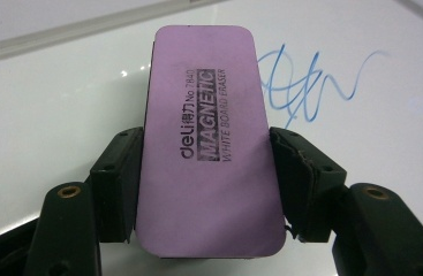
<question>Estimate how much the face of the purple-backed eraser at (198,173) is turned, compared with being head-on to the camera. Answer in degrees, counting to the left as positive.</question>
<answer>-3</answer>
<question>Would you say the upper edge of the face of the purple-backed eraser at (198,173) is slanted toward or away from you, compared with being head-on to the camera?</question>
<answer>Away</answer>
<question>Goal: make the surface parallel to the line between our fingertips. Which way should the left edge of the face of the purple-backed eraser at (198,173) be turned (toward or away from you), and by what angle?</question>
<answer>Turn it toward me by 1 deg</answer>
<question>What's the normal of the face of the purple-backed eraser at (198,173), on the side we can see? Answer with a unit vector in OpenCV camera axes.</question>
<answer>[0.10, -0.34, -0.93]</answer>
